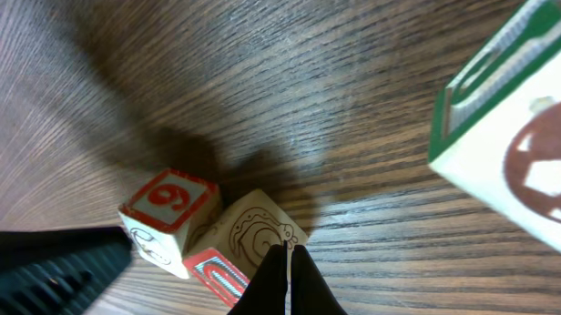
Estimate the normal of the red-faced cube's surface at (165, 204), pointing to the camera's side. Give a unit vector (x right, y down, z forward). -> x=-0.03, y=-0.74, z=-0.67
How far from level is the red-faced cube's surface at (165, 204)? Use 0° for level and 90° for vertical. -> 86 deg
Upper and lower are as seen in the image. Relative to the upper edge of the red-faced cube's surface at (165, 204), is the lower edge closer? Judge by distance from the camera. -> Yes
